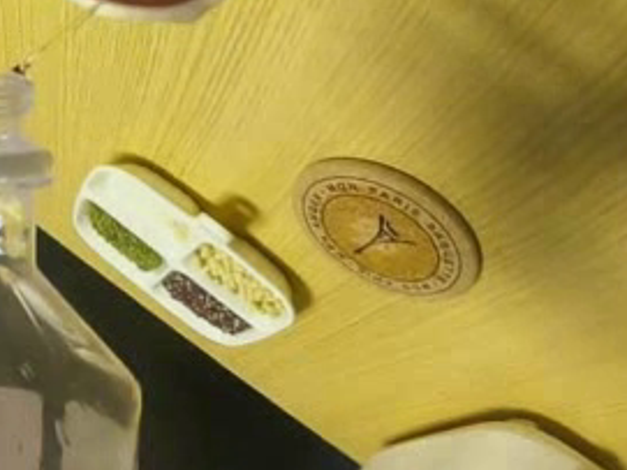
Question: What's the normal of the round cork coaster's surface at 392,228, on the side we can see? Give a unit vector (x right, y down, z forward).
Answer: [-0.50, 0.68, -0.53]

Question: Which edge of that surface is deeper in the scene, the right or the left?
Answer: left

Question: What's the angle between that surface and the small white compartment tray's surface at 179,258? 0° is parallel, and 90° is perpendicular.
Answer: 3 degrees

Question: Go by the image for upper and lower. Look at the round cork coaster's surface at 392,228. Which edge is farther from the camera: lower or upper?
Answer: lower

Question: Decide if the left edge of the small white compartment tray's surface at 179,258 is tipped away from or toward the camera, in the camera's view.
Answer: away

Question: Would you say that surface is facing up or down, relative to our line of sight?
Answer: down

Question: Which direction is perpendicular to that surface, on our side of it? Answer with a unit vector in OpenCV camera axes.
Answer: [-0.51, 0.64, -0.57]

